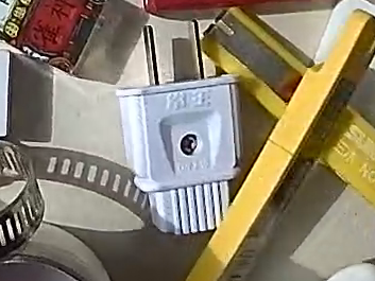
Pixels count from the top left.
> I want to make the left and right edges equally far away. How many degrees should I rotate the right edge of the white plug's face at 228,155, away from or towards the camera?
Turn it towards the camera by 19 degrees.
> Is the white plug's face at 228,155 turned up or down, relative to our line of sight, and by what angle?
Down by 11 degrees.
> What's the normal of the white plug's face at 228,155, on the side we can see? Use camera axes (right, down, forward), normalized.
x=0.27, y=0.16, z=-0.95
